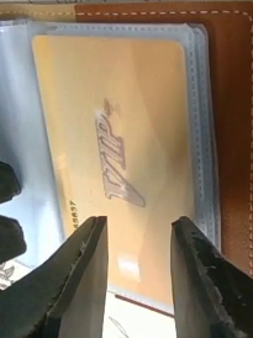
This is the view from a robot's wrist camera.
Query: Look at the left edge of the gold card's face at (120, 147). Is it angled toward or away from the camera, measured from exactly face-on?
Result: Away from the camera.
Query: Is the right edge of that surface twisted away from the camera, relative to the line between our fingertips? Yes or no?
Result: No.
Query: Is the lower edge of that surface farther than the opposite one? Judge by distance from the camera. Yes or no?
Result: Yes.
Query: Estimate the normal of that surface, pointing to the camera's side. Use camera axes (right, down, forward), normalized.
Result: (-0.57, 0.39, -0.72)
